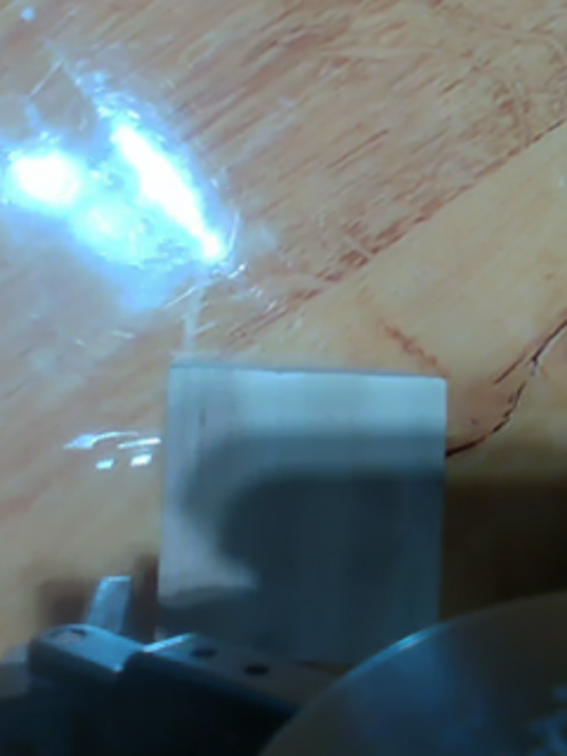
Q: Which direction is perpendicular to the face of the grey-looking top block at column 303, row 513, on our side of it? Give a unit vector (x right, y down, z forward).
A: (0.10, 0.05, -0.99)
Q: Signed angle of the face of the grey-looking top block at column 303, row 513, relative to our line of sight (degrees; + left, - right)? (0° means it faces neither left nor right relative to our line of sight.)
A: -7
